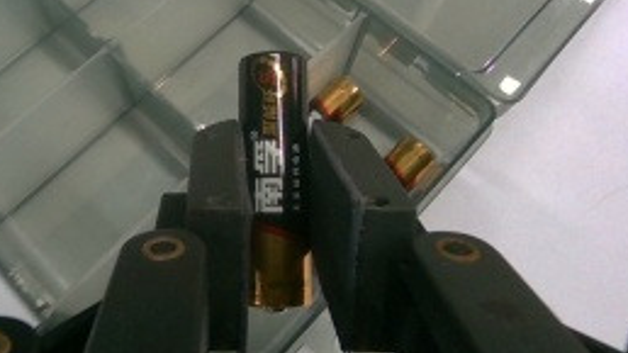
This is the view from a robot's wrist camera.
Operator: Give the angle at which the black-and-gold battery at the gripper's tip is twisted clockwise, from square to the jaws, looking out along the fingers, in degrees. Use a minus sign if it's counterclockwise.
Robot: -2
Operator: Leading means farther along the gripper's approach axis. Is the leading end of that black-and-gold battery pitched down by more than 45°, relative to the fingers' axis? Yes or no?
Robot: no
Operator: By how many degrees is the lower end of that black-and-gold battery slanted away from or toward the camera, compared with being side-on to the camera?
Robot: toward by 1°
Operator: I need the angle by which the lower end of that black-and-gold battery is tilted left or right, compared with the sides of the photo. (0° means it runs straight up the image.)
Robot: right by 2°
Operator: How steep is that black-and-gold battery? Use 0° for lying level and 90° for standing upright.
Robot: 15°
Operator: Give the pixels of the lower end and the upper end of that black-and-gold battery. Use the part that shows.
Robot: (282, 310) and (271, 52)
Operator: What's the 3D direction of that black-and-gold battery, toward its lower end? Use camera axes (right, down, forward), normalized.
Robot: (0.04, 1.00, -0.02)
